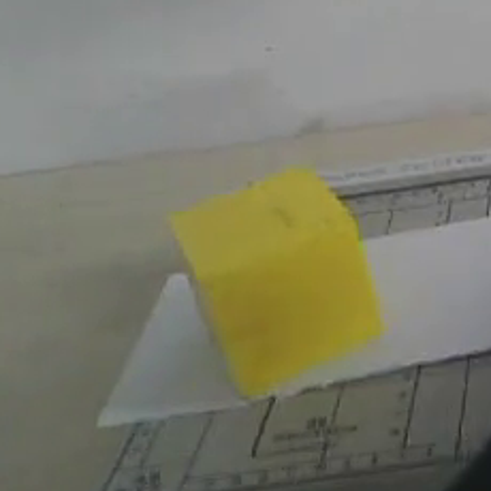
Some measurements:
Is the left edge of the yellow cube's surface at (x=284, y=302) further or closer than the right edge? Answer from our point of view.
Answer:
Closer.
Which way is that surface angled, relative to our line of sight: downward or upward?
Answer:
Down.
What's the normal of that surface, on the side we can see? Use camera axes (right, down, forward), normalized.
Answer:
x=0.28, y=0.41, z=-0.87
